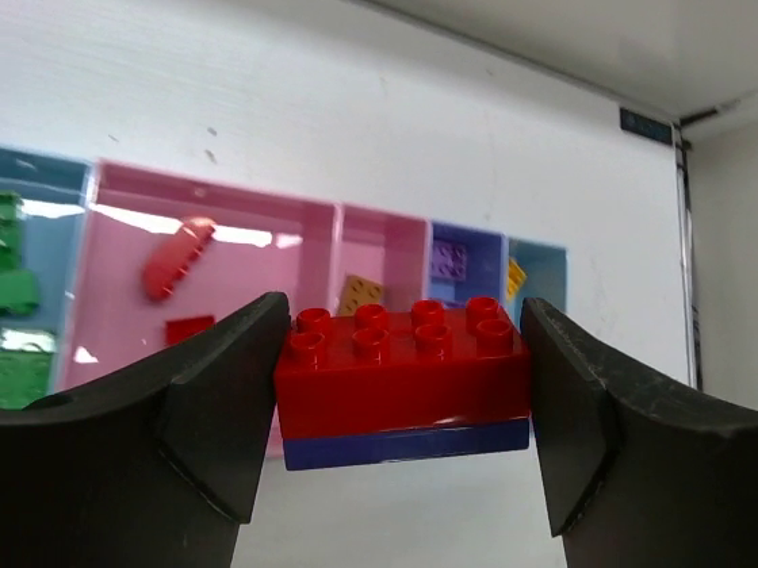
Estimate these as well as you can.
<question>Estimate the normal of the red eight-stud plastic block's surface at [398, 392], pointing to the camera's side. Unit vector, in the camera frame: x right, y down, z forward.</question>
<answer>[0.02, 0.35, -0.94]</answer>
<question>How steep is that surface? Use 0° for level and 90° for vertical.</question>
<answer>36°</answer>
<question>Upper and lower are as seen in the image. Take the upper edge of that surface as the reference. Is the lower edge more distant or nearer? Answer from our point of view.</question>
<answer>more distant</answer>
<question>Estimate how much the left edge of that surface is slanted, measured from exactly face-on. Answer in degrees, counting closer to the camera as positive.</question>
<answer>4</answer>
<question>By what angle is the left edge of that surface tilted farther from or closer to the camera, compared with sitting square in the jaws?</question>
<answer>closer to the camera by 6°</answer>
